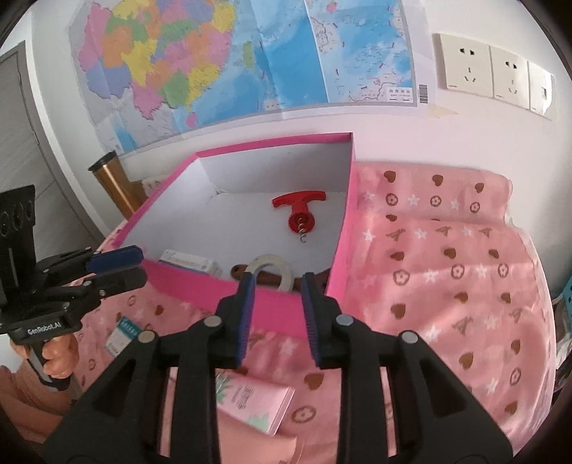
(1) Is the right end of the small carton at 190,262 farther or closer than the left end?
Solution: Closer
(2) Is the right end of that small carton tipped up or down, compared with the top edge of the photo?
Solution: Down
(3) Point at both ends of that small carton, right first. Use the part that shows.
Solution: 222,270 and 160,253
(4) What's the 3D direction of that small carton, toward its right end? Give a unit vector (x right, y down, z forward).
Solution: x=0.93, y=0.09, z=-0.34
